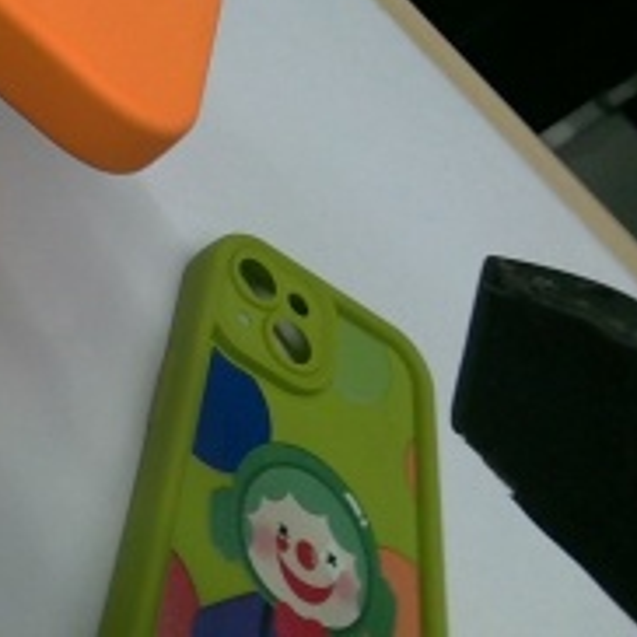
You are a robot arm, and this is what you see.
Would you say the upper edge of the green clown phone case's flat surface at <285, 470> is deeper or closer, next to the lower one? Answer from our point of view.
deeper
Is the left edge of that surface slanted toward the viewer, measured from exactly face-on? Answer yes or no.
yes
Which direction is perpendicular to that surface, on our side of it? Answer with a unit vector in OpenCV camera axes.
[0.67, -0.44, -0.60]
